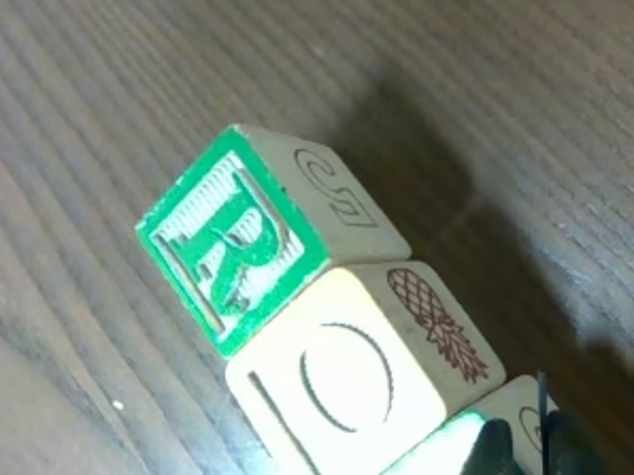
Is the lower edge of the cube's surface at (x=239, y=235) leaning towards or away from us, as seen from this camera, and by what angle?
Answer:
1 degree towards us.
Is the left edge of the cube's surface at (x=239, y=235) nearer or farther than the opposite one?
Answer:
Farther.
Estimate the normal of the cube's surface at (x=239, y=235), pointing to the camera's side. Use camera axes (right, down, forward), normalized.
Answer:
[-0.53, -0.01, -0.85]
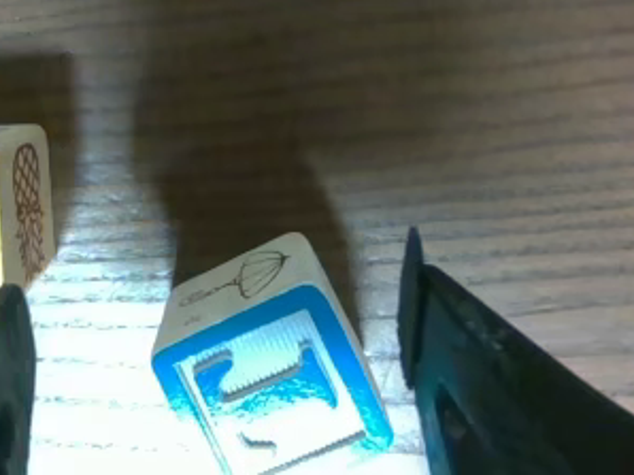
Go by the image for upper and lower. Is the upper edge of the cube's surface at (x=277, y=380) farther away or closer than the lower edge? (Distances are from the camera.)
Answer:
Closer.
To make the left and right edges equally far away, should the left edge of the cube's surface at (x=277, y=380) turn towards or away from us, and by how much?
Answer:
Turn it 2 degrees away from us.
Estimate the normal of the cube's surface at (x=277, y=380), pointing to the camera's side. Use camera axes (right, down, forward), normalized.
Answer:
[0.09, 0.28, -0.96]
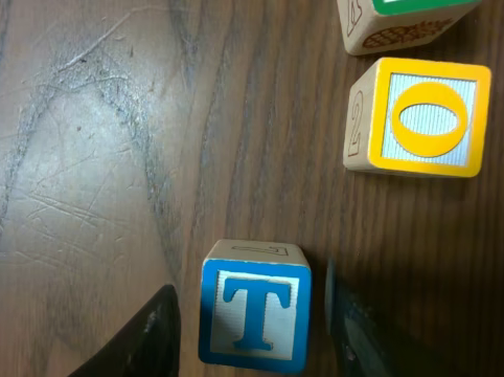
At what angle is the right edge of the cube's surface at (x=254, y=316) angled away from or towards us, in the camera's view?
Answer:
0 degrees.
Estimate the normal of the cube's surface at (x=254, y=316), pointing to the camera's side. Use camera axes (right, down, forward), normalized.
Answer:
[0.00, -0.02, -1.00]
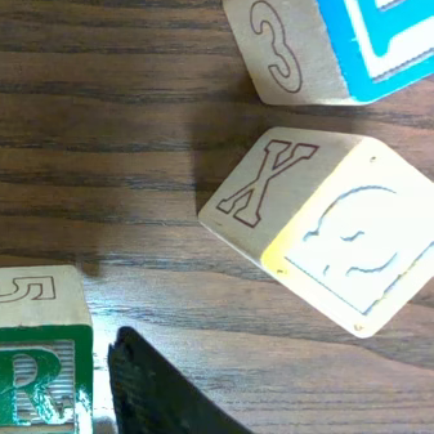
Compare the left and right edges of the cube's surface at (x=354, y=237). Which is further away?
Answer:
The right edge.
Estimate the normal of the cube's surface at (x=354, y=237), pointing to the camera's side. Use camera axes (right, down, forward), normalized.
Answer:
[0.41, 0.25, -0.88]
